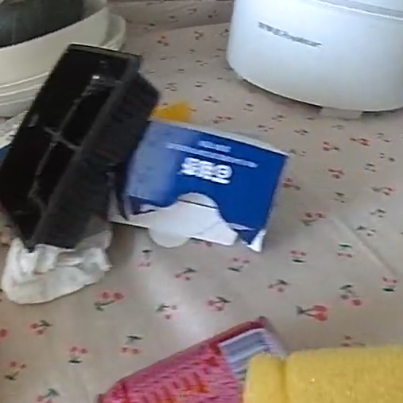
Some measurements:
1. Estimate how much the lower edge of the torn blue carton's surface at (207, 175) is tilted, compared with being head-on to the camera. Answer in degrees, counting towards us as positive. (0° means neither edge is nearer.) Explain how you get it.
Normal (right, down, forward): x=-0.10, y=0.29, z=-0.95
Result: -14
